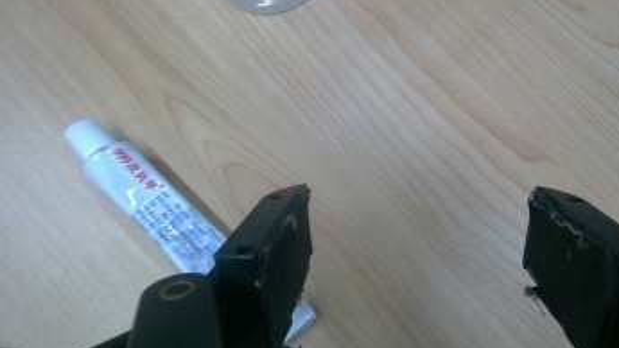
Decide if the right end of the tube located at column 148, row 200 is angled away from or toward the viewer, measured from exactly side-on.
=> Toward the viewer.
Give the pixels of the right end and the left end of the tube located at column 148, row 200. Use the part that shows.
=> column 214, row 265 and column 71, row 124
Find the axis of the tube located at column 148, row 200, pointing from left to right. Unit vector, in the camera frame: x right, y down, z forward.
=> (0.70, 0.69, -0.17)
